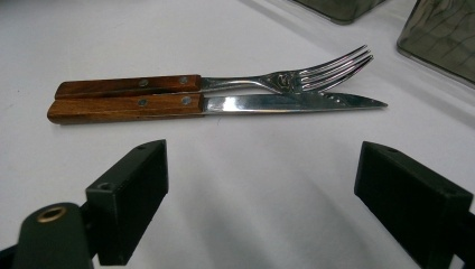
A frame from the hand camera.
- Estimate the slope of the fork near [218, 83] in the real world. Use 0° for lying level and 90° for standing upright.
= 3 degrees.
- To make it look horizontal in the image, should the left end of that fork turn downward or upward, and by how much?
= Turn it 2 degrees upward.
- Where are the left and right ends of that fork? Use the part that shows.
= [53, 91] and [371, 78]
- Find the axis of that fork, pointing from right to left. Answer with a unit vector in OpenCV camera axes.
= x=-1.00, y=0.04, z=0.02
